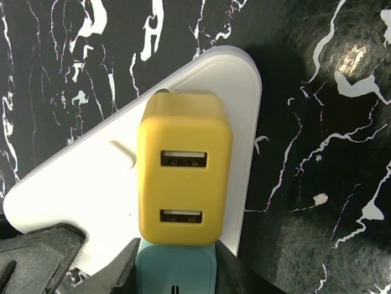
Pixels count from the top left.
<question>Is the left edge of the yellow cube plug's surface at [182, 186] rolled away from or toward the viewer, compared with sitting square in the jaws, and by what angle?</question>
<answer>3 degrees away from the viewer</answer>
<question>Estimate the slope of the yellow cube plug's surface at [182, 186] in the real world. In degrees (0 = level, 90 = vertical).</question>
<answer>38 degrees</answer>
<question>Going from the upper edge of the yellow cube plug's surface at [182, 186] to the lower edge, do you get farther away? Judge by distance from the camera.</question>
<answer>yes</answer>
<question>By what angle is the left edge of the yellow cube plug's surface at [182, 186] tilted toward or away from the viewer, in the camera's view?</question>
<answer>3 degrees away from the viewer</answer>
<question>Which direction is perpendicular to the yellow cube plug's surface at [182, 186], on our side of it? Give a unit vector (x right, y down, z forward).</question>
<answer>(-0.01, 0.29, -0.96)</answer>
